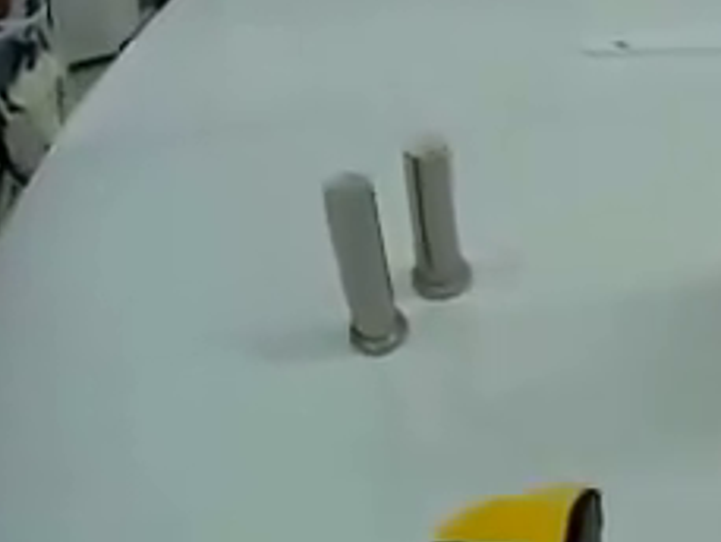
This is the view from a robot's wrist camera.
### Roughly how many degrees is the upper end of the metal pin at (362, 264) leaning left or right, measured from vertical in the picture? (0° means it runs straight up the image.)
Left by 12°

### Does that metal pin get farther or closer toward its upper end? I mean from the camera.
Closer

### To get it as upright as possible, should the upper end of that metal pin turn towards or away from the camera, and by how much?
0°

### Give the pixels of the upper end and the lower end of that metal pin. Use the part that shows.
(346, 173) and (385, 353)

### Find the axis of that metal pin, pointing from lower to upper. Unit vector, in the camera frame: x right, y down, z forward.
x=-0.19, y=-0.78, z=-0.59

